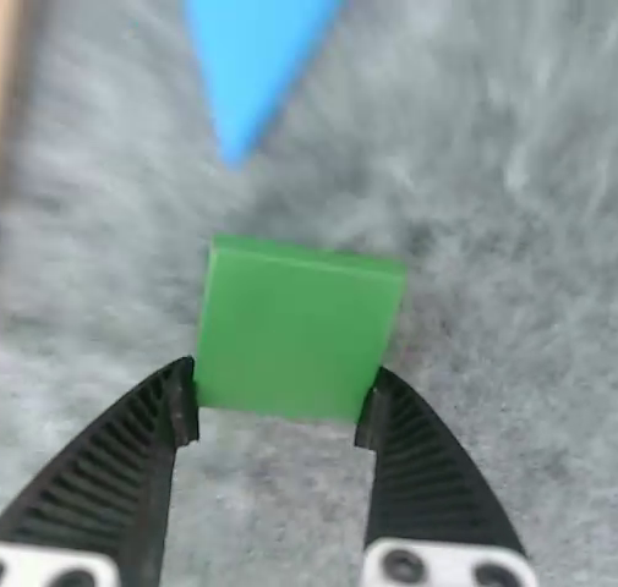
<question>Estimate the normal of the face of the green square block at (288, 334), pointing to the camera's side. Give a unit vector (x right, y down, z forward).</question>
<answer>x=0.06, y=0.44, z=-0.90</answer>
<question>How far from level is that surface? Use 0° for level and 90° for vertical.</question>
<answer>4 degrees</answer>
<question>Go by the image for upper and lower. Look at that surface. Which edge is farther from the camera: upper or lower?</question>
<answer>the lower edge</answer>
